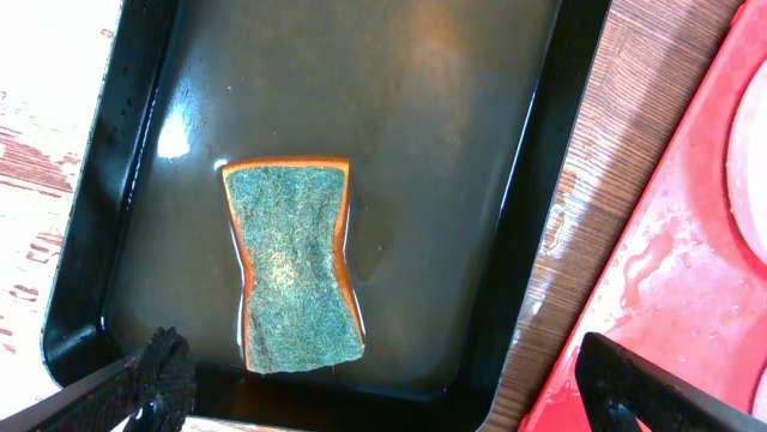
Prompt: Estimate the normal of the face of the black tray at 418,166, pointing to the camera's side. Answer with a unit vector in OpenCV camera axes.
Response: (0.20, 0.09, -0.98)

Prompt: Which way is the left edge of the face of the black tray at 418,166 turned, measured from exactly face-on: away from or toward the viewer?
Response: Toward.

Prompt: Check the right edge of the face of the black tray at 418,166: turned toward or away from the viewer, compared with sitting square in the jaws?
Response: Away.

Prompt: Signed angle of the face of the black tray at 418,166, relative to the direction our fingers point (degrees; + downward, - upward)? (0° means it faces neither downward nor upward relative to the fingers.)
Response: -21

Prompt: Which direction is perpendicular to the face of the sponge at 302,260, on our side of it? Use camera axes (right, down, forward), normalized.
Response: (0.18, 0.18, -0.97)

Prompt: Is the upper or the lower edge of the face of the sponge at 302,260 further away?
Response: The lower edge.

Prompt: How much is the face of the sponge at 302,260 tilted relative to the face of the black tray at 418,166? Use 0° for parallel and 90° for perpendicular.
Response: 5 degrees.

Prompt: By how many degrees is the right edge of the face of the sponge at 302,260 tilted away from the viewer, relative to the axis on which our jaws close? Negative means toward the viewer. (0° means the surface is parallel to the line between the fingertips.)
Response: 10

